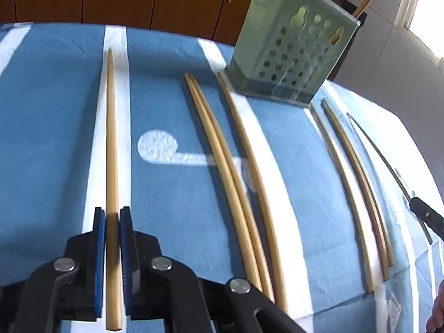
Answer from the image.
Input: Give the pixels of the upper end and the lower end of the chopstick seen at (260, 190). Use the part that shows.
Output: (217, 73) and (282, 312)
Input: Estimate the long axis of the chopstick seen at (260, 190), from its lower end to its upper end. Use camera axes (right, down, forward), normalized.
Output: x=-0.20, y=-0.80, z=0.57
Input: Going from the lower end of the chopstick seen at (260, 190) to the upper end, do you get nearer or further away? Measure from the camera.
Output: further away
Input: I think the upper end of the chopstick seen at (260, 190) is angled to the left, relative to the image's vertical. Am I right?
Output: yes
